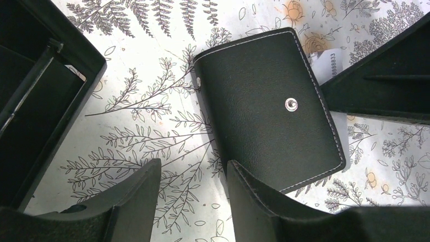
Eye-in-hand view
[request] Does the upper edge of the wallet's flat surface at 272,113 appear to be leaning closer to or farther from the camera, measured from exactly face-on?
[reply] farther from the camera
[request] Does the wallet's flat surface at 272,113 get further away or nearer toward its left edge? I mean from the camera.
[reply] nearer
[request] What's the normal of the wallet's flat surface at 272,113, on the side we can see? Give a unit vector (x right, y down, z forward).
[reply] (0.14, -0.16, -0.98)
